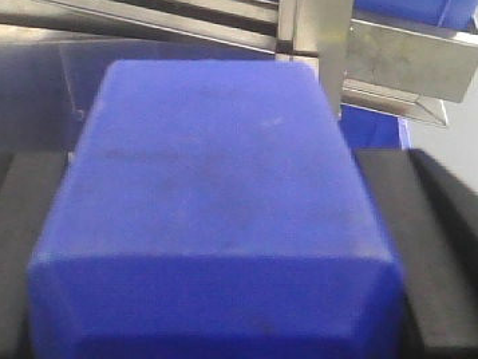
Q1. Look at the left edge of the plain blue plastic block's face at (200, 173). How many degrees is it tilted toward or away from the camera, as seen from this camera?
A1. Away by 2 degrees.

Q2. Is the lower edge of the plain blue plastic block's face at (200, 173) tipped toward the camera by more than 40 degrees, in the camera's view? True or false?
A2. True.

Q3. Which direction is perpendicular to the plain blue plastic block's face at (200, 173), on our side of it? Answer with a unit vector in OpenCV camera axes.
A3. x=0.00, y=-0.82, z=-0.58

